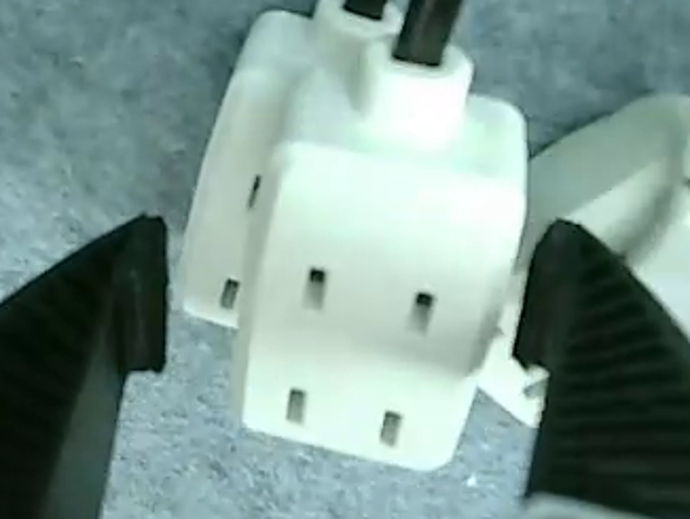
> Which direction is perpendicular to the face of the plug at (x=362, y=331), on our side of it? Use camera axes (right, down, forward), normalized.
x=-0.14, y=0.60, z=-0.78
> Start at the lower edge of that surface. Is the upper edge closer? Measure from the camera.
yes
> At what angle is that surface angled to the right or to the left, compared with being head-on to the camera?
10 degrees left
